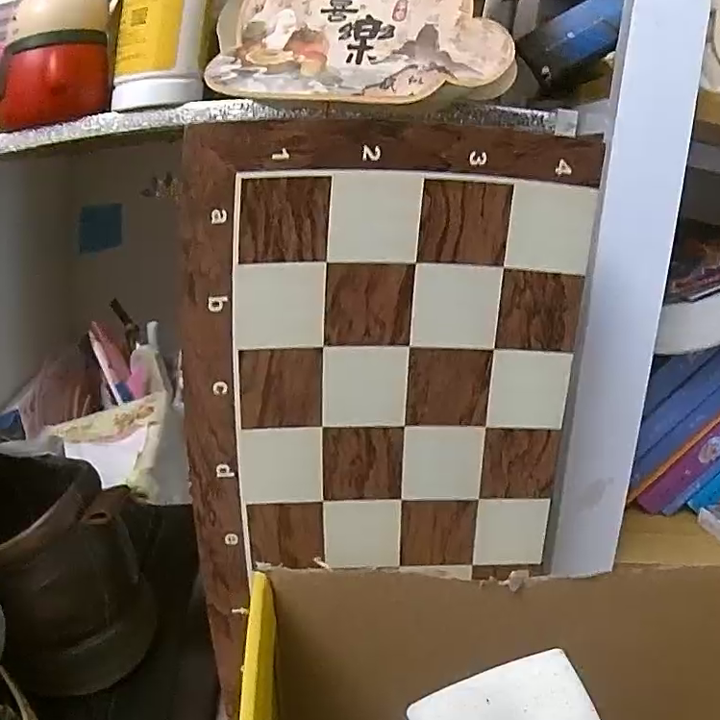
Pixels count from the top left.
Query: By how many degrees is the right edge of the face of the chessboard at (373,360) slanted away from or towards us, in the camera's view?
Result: Away by 1°.
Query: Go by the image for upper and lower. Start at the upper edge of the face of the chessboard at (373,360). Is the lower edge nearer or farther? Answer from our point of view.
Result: Farther.
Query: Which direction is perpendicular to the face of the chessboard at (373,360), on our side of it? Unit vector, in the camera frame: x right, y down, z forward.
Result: (0.01, 0.27, -0.96)
